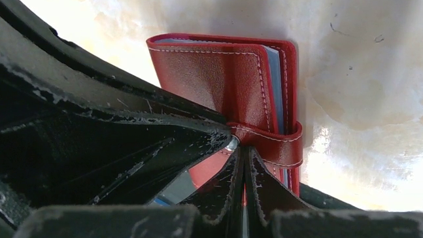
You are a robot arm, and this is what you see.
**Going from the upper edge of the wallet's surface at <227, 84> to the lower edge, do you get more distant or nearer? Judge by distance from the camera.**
more distant

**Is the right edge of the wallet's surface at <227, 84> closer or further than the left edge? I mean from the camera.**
closer

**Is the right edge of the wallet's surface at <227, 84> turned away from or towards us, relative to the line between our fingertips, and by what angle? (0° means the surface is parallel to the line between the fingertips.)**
28 degrees towards us

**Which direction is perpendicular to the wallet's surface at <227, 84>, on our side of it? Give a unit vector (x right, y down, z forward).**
(-0.56, 0.54, -0.62)

